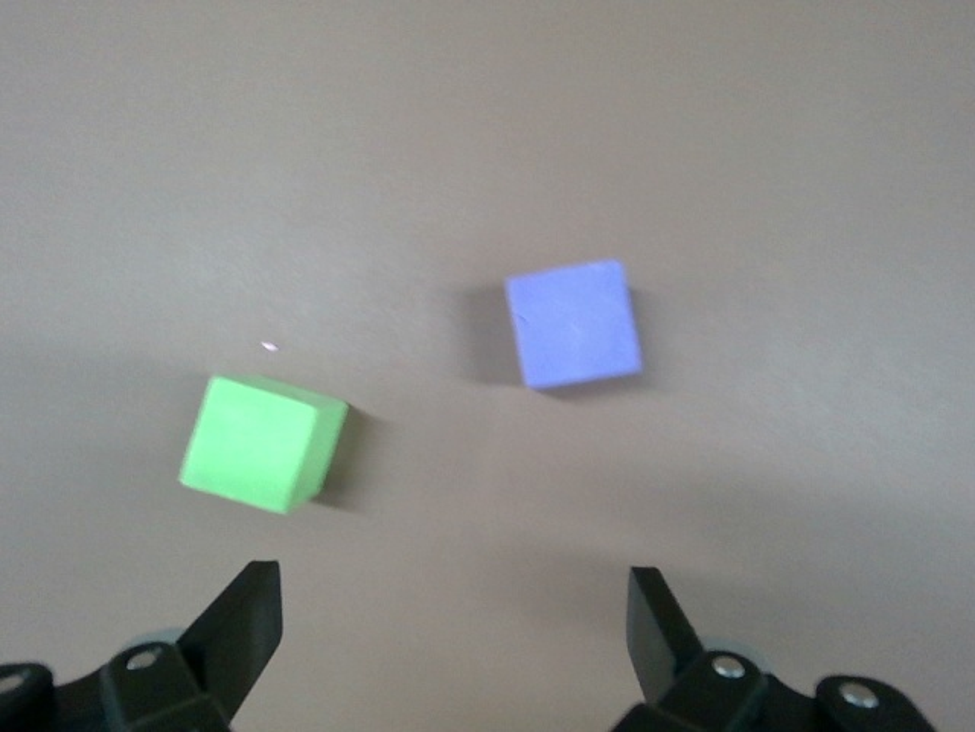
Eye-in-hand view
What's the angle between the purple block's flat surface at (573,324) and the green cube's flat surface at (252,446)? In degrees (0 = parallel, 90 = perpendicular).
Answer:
1°
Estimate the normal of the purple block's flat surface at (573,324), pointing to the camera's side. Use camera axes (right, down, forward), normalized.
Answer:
x=-0.05, y=-0.05, z=-1.00
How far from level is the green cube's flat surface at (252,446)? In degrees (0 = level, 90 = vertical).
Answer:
1°
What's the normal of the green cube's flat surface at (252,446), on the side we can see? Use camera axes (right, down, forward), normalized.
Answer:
x=-0.03, y=-0.04, z=-1.00
